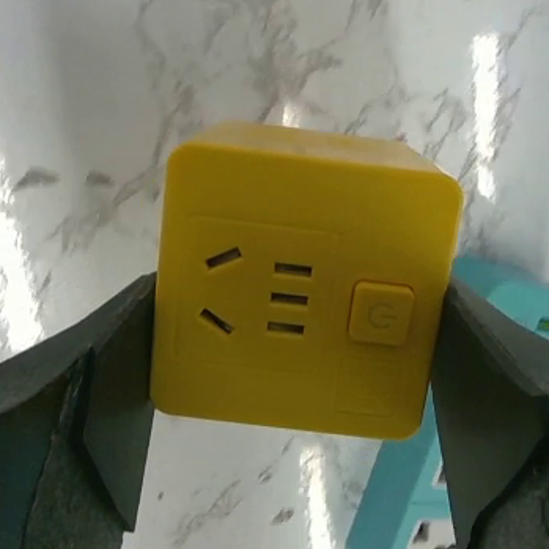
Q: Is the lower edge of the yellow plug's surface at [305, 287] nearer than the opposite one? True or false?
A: False
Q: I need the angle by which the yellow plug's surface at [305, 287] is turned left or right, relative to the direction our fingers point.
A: 0°
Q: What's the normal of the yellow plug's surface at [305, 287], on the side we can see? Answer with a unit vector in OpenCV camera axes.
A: x=-0.05, y=0.30, z=-0.95
